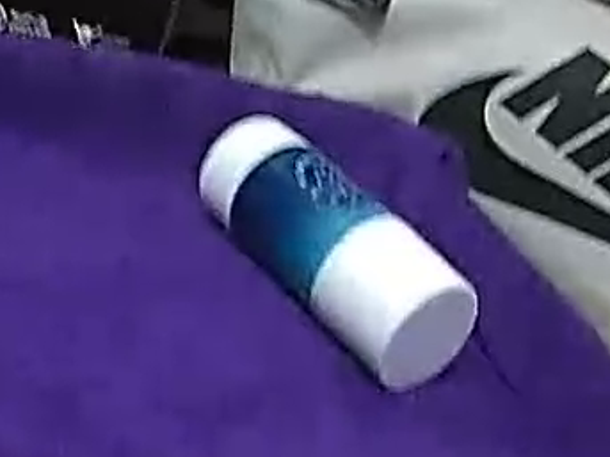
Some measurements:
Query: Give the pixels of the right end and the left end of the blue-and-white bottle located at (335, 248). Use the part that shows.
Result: (449, 364) and (213, 141)
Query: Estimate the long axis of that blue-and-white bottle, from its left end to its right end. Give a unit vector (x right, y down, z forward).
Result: x=0.63, y=0.57, z=-0.52
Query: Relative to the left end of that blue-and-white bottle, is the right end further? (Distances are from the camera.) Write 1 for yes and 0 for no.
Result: 0
